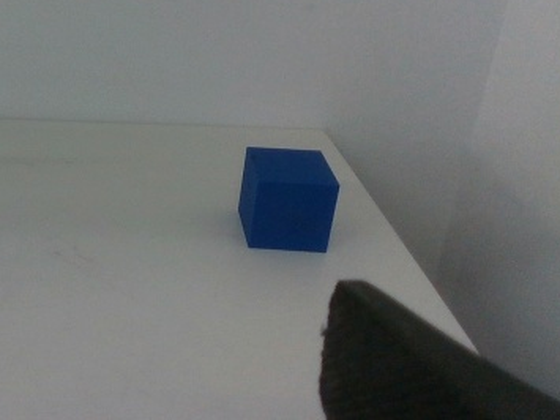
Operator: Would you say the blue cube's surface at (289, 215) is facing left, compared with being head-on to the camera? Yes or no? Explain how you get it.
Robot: Normal (right, down, forward): x=0.17, y=0.50, z=-0.85
Result: No.
